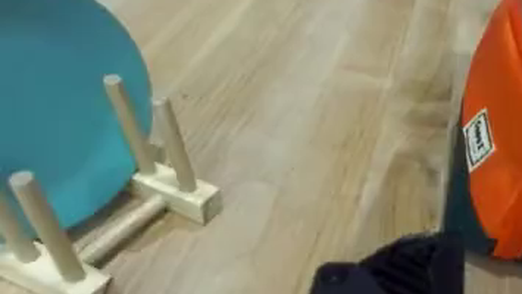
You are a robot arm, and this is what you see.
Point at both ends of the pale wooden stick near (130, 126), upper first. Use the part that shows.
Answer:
(108, 75) and (150, 174)
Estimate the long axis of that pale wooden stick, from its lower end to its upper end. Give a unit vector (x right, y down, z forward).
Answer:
x=-0.16, y=-0.80, z=-0.58
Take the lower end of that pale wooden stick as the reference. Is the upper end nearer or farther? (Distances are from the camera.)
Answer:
Nearer.
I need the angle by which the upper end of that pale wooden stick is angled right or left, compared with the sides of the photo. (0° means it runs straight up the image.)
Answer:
Left by 23 degrees.
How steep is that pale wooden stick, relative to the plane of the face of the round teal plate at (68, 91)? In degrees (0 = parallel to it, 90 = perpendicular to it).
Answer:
4 degrees.
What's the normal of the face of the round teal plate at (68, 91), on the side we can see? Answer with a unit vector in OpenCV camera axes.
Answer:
x=0.71, y=0.26, z=-0.65
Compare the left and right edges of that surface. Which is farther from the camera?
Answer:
Right.
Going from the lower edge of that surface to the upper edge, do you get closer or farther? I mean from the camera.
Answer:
Closer.
